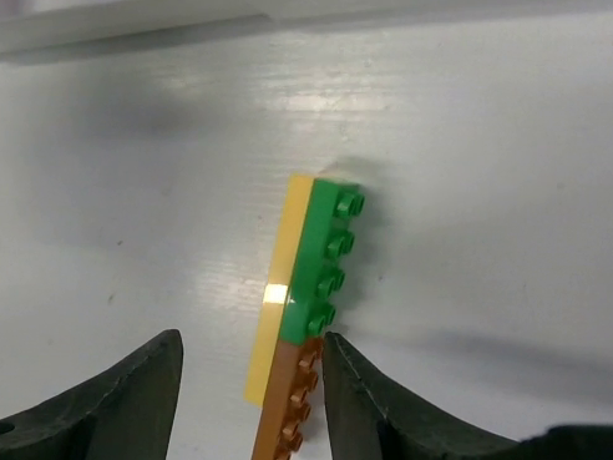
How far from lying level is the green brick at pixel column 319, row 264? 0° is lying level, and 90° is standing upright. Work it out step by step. Ends: upper column 337, row 180; lower column 300, row 346
Axis, lower to upper (right, down, forward): [0.20, -0.96, -0.17]
Up: [-0.33, 0.09, -0.94]
Result: 0 degrees
